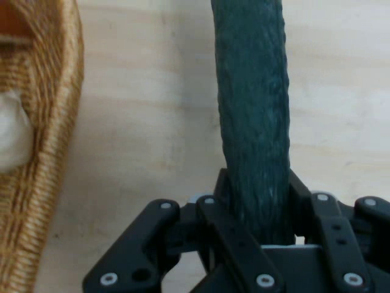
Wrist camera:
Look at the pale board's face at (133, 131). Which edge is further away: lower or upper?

The upper edge

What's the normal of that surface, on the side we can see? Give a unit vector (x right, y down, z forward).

(0.07, -0.24, -0.97)

